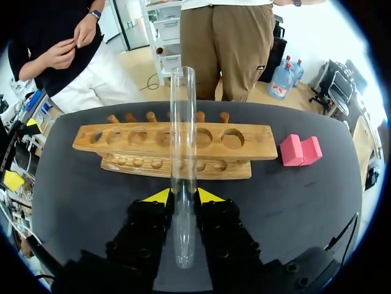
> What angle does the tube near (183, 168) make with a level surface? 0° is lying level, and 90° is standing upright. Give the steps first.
Ends: lower (185, 268); upper (184, 67)
Axis, upper to lower (right, down, forward): [0.01, 1.00, -0.05]
Up: [-0.01, -0.44, -0.90]
Result: 23°
